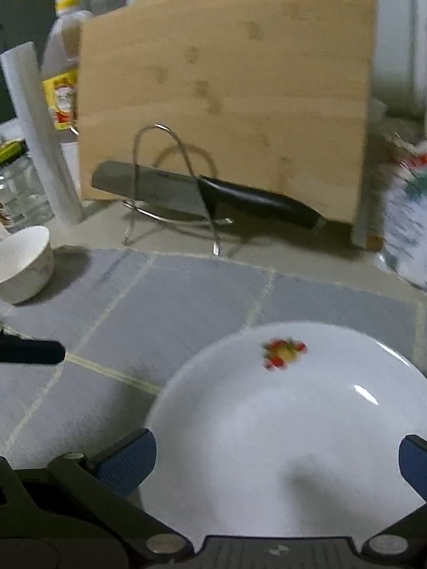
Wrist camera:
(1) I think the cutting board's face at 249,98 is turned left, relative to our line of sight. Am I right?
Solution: Yep
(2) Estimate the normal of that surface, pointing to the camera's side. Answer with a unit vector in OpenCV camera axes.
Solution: (-0.47, 0.36, -0.81)
